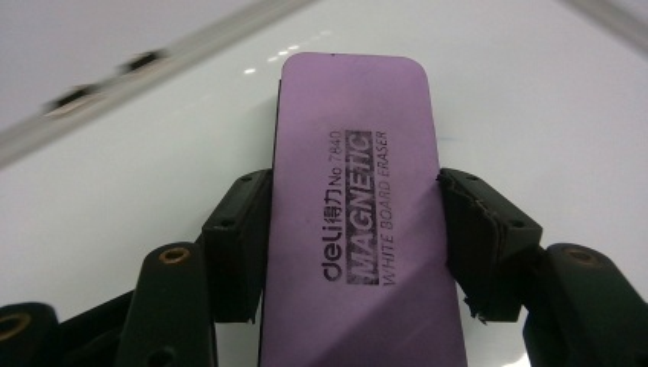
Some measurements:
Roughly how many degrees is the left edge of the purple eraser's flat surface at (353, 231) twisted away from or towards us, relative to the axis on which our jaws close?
3° towards.
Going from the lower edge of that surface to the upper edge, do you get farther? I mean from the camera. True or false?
True.
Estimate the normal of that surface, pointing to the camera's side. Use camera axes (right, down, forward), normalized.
[0.05, -0.39, -0.92]
